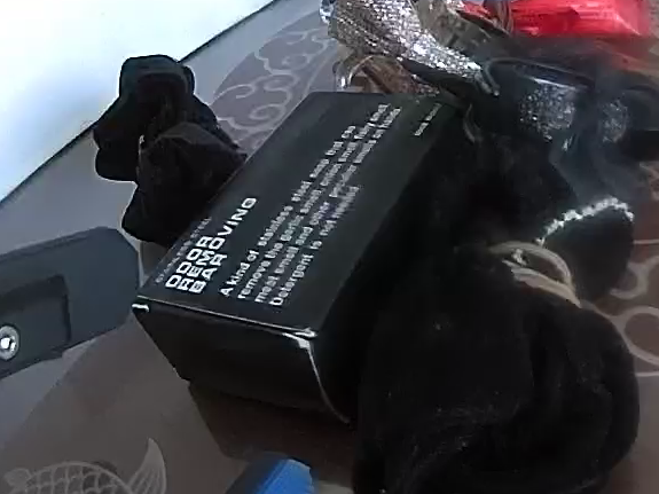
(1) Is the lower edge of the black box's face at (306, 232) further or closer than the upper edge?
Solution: Closer.
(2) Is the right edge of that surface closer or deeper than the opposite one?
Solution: Closer.
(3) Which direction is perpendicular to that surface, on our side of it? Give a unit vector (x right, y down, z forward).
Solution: [-0.25, -0.74, -0.62]
